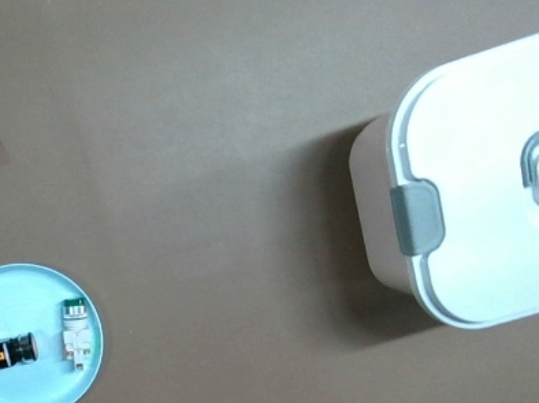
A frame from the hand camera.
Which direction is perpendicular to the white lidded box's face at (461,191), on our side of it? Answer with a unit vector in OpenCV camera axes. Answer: [0.30, -0.06, -0.95]
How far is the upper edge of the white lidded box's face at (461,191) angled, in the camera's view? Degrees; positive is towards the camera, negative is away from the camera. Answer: -3
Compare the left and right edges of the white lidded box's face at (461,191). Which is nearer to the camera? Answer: The left edge.
